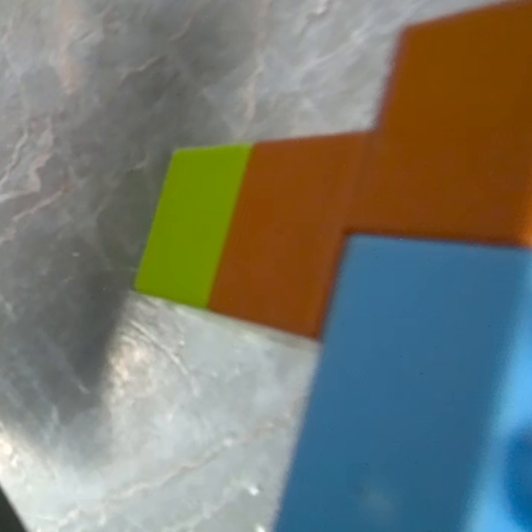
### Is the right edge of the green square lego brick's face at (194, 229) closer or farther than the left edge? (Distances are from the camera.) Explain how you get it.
Normal (right, down, forward): (-0.65, -0.24, -0.72)
Result: Closer

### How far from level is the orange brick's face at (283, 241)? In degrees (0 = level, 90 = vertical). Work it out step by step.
Normal (right, down, forward): (-0.63, -0.21, -0.75)
Up: (0.73, 0.10, -0.67)
Result: 89 degrees

